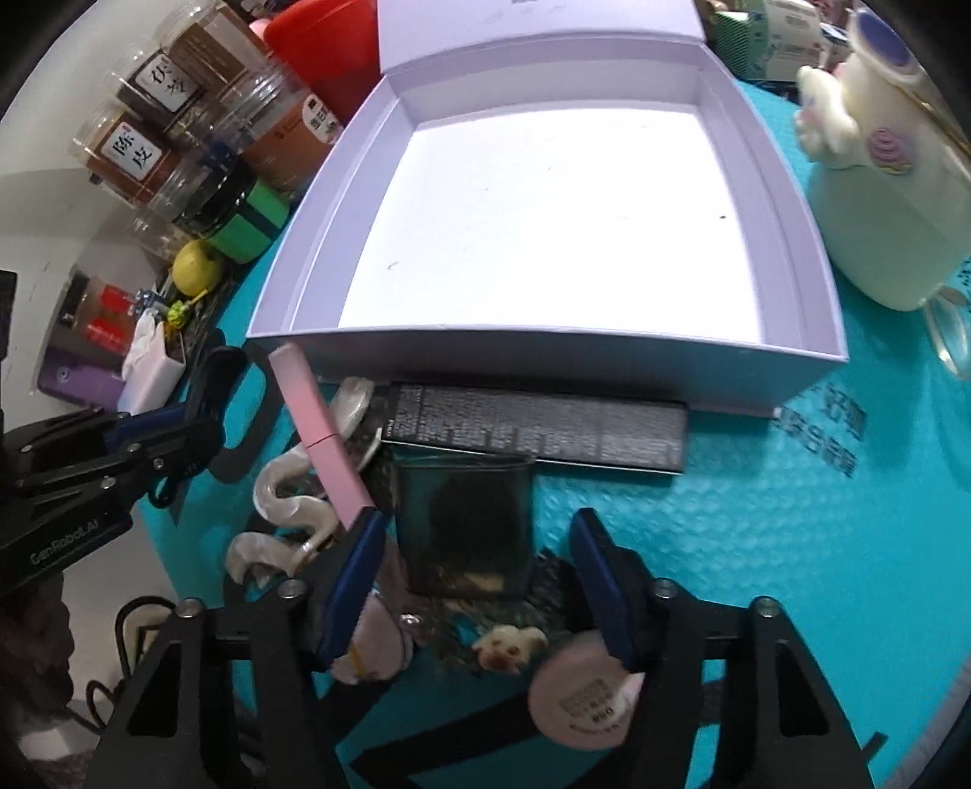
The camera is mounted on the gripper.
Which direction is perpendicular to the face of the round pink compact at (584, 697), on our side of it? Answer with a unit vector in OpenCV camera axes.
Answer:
[-0.33, -0.30, -0.90]
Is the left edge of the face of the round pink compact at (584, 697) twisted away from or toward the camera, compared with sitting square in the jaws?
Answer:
away
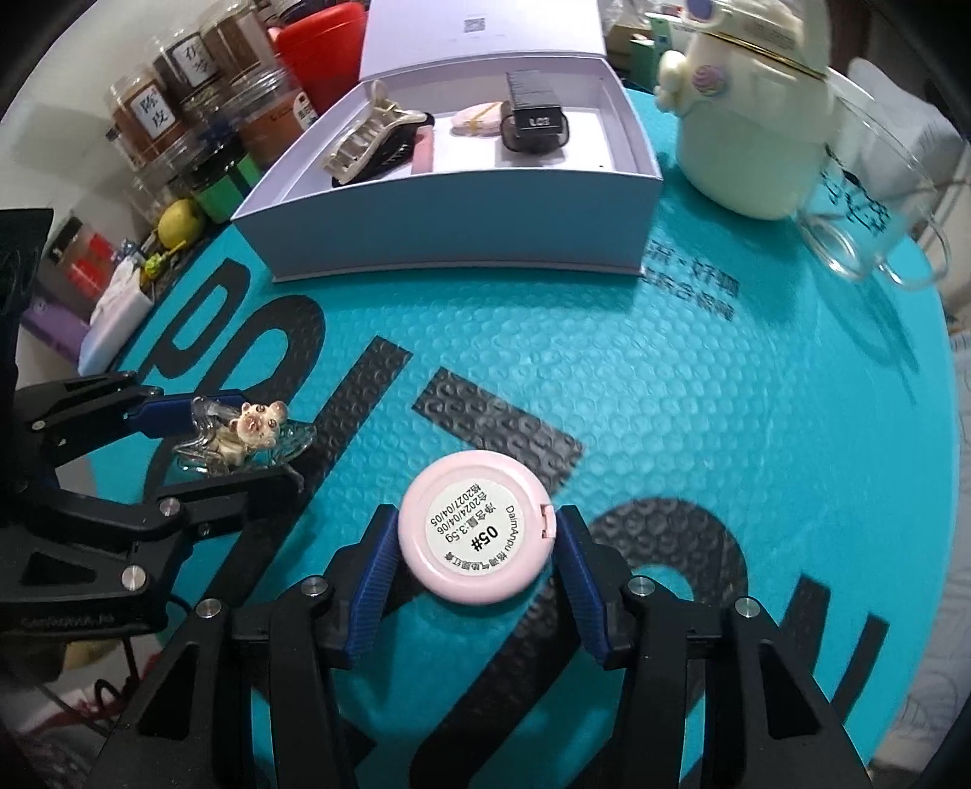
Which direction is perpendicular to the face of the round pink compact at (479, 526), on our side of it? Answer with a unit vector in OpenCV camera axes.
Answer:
[-0.08, -0.41, -0.91]
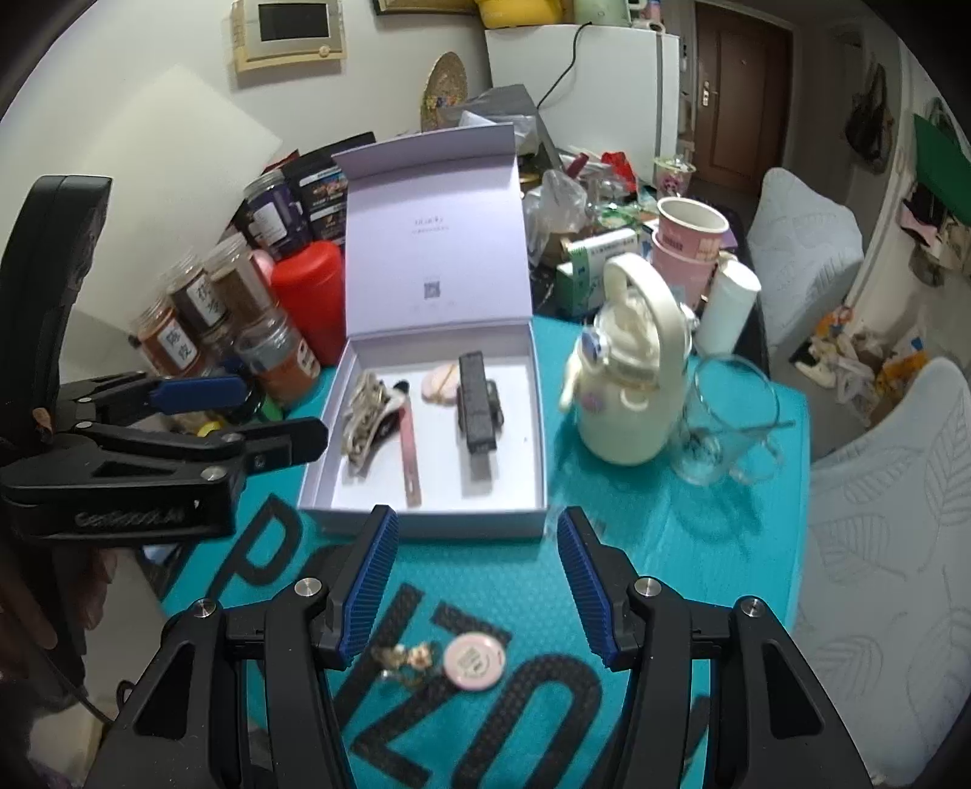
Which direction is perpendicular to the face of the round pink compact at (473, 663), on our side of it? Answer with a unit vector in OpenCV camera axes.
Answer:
[-0.14, -0.63, -0.77]
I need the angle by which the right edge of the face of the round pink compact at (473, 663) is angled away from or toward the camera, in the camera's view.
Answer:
10° toward
